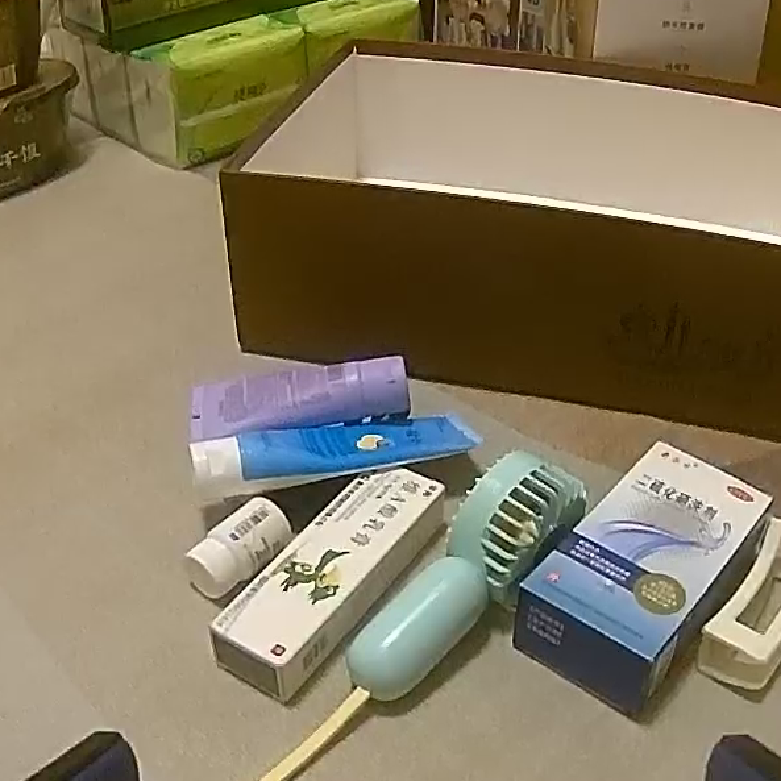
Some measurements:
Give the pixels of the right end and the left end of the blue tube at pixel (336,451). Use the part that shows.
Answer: (480,432) and (192,472)
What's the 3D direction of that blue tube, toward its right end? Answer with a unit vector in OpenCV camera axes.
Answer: (0.90, -0.10, 0.42)
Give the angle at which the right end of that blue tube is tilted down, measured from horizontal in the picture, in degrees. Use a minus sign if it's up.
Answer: -8
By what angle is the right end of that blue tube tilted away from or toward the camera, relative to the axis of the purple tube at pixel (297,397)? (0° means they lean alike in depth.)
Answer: 32 degrees away from the camera
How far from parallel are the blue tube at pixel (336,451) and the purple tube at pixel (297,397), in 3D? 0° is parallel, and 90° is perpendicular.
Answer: 32 degrees
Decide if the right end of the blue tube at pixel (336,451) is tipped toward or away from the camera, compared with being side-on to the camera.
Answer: Away from the camera
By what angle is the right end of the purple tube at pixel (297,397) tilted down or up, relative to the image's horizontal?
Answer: 7 degrees up
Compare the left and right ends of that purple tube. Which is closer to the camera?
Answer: The right end
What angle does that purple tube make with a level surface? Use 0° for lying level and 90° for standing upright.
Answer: 9 degrees
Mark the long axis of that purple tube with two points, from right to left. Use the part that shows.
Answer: (408,384) and (186,412)
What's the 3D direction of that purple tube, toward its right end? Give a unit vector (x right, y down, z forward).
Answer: (0.99, -0.12, -0.12)
